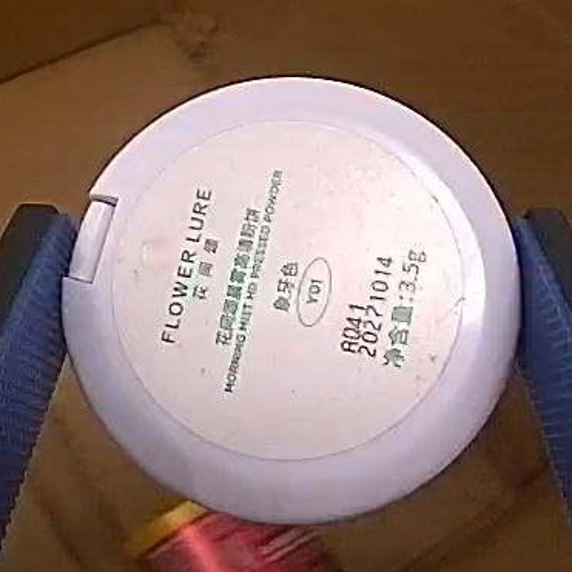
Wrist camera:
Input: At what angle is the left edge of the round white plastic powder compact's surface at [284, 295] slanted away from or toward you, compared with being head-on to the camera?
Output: 0°.
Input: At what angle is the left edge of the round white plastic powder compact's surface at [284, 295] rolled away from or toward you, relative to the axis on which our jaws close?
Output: 0°.
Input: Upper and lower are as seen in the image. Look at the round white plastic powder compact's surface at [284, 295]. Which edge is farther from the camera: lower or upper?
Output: Upper.
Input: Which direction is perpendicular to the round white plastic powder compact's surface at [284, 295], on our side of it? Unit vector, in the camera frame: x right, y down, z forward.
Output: (0.01, -0.16, -0.99)
